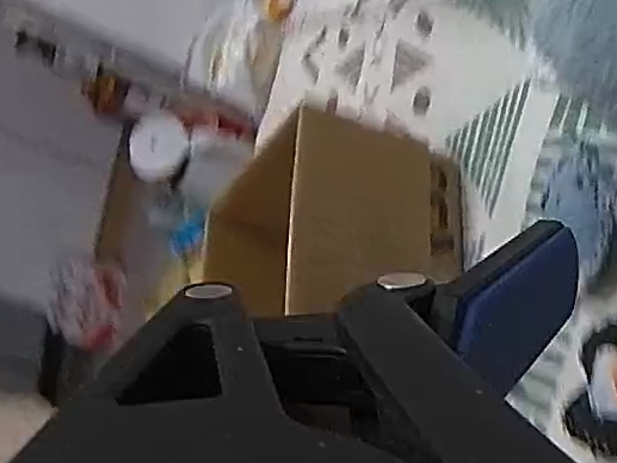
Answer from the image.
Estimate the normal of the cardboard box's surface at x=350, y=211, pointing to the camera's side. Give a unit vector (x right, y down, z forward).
[0.36, -0.39, -0.85]
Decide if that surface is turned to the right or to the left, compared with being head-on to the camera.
To the right
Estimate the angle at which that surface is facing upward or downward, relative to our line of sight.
26° upward
